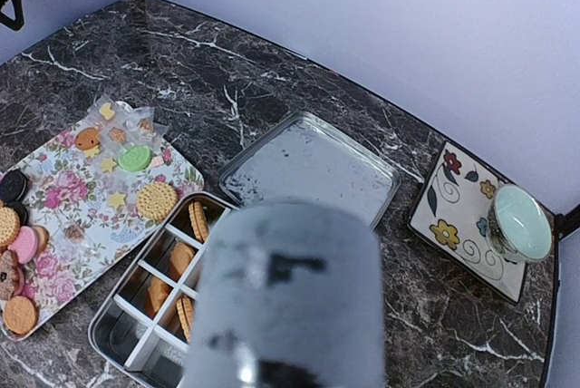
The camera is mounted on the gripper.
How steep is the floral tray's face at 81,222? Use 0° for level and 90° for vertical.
0°
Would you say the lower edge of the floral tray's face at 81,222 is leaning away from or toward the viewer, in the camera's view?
toward
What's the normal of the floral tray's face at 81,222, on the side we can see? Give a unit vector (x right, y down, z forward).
x=0.19, y=-0.53, z=-0.83
